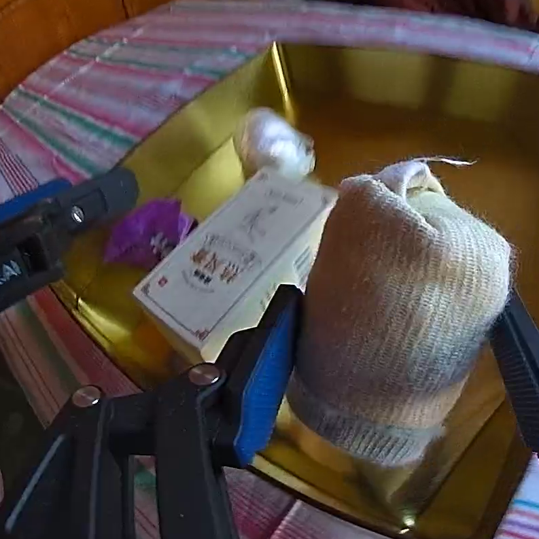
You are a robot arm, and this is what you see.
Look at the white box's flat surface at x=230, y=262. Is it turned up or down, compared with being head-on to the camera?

up

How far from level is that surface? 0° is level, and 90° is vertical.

3 degrees

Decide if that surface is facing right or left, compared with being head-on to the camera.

left

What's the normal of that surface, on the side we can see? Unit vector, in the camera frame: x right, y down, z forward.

(-0.29, -0.62, -0.73)

